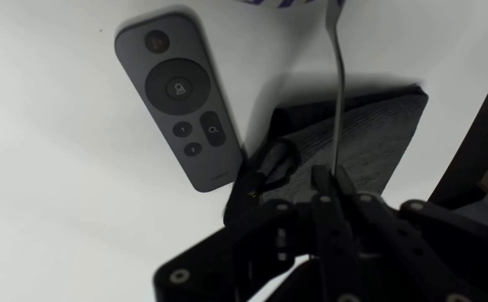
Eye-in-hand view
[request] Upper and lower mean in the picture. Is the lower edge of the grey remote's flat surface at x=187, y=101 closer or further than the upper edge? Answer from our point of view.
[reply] Further
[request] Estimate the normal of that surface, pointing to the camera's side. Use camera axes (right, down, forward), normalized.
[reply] x=0.29, y=0.62, z=-0.73
